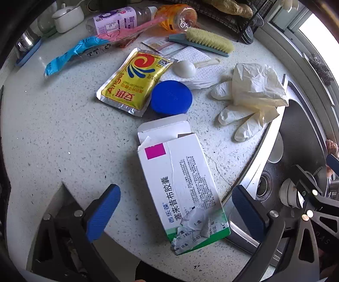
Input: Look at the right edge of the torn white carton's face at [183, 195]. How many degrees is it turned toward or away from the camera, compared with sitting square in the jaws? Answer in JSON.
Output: {"direction": "away", "degrees": 4}
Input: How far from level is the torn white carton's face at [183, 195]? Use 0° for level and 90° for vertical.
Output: 5 degrees
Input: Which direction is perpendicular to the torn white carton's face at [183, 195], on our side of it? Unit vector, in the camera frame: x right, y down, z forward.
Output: x=0.05, y=-0.28, z=-0.96
